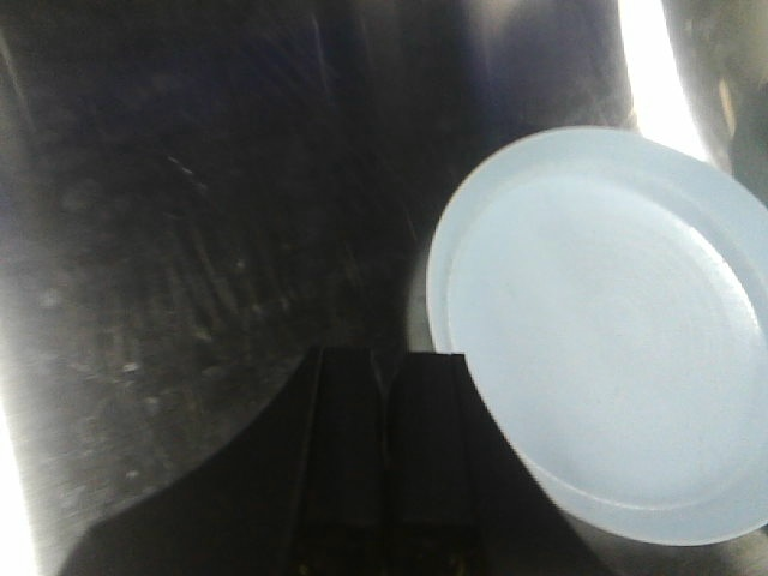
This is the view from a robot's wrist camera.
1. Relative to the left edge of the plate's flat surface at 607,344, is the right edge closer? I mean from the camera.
Nope
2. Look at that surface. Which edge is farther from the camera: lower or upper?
Upper
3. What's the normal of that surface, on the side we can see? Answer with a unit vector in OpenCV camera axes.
(0.17, -0.41, -0.90)
